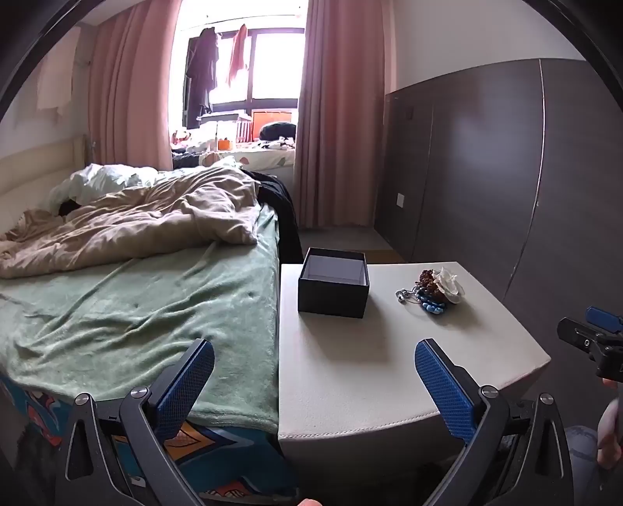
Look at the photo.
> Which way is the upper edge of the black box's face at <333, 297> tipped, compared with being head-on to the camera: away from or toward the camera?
Toward.
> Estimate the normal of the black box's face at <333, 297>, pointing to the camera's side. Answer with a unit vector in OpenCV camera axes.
[-0.11, 0.40, -0.91]
